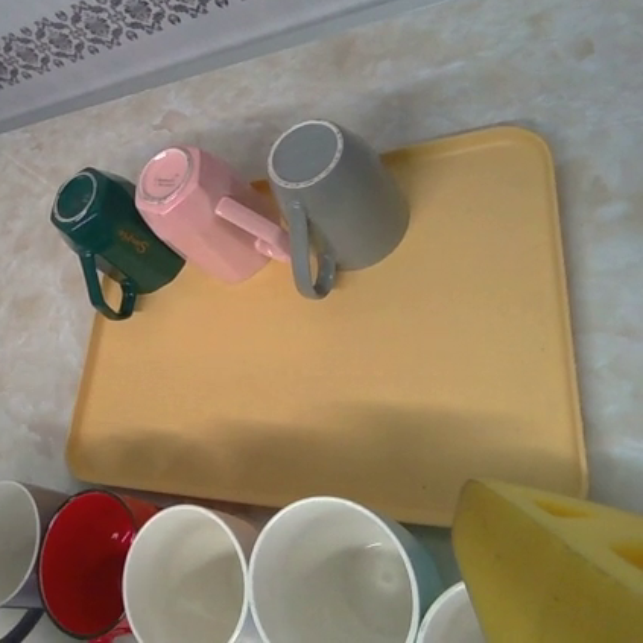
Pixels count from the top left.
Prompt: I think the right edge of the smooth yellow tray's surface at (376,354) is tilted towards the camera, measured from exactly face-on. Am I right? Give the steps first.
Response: Normal (right, down, forward): [-0.35, -0.34, -0.87]
Result: Yes

